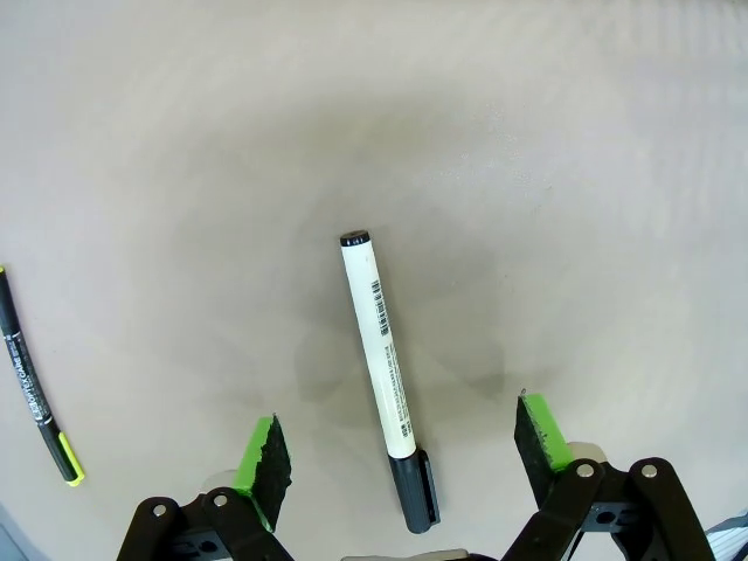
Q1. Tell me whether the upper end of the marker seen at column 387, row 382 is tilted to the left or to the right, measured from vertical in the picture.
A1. Left

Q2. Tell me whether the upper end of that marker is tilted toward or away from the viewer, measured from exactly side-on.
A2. Toward

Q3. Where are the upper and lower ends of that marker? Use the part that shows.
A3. column 351, row 232 and column 425, row 531

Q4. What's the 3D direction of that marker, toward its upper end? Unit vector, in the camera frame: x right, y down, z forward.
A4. (-0.22, -0.94, -0.24)

